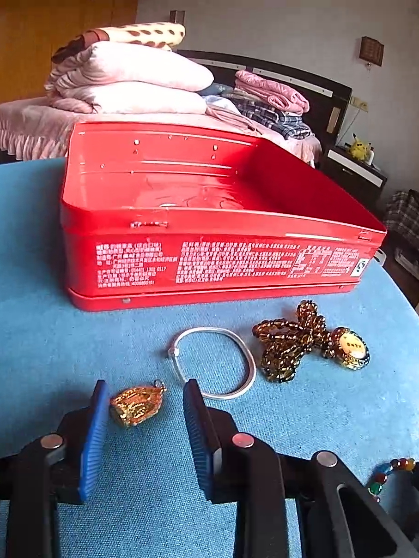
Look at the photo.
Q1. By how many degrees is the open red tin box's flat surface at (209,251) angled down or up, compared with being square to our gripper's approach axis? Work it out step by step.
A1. Normal (right, down, forward): (0.33, 0.67, -0.67)
Fingers: (-0.23, -0.14, 0.96)
Result: 34° down

